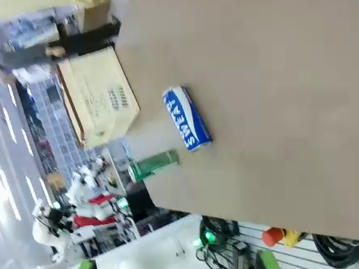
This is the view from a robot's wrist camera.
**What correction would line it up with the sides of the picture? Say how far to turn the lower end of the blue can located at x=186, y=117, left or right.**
turn it left by 27 degrees

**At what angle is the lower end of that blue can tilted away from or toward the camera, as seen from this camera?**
toward by 14 degrees

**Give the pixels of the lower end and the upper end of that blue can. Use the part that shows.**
x=201, y=147 and x=170, y=87

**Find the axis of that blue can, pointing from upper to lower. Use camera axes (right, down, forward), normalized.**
x=0.44, y=0.88, z=-0.20

